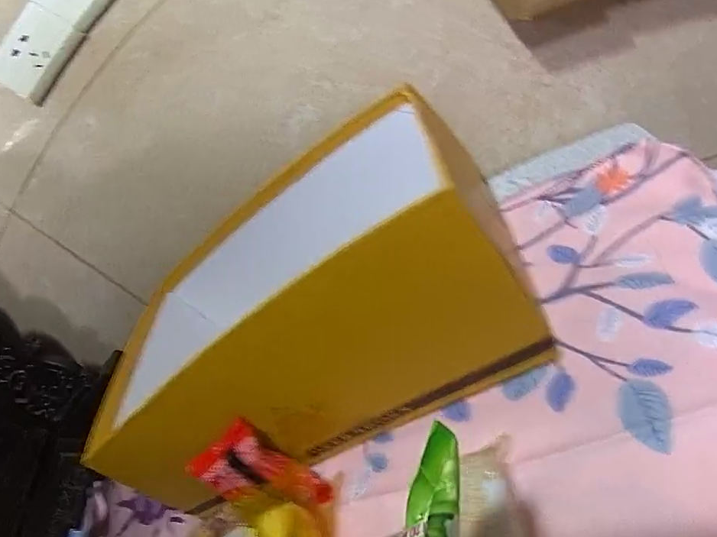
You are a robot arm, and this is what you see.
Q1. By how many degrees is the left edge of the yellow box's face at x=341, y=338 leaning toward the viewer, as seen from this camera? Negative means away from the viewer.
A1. -1

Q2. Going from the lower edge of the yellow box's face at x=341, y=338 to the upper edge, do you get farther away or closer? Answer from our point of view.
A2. closer

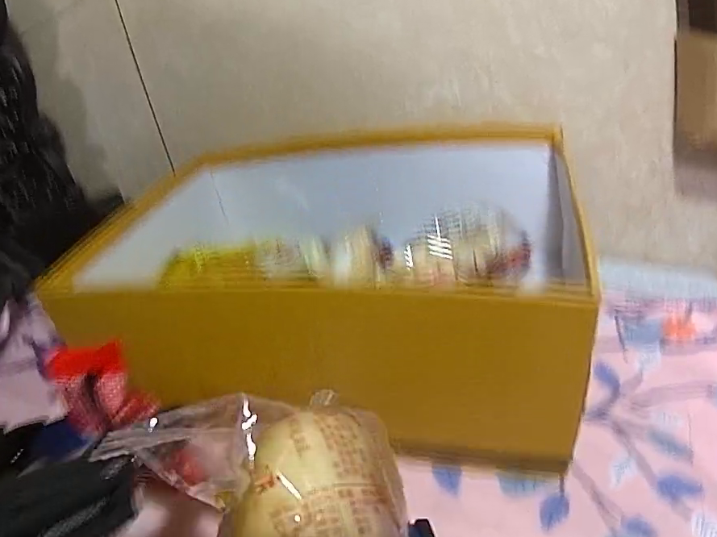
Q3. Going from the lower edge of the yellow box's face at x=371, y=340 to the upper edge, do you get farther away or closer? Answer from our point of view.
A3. closer

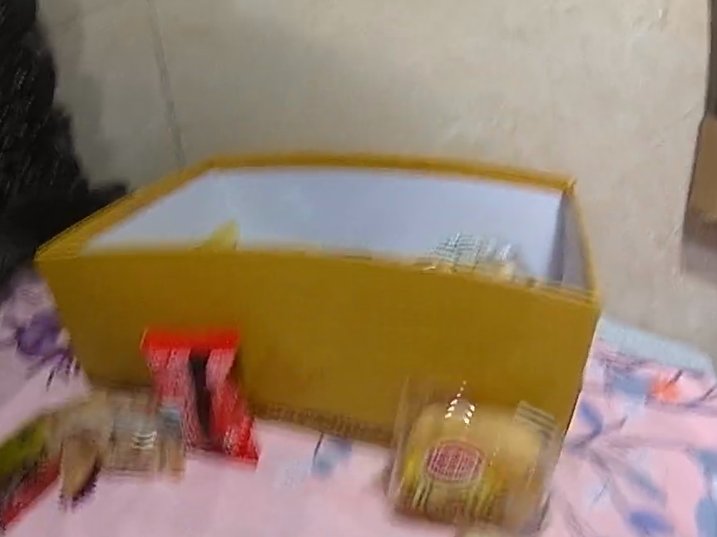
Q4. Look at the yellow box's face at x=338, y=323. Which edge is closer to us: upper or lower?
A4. the upper edge

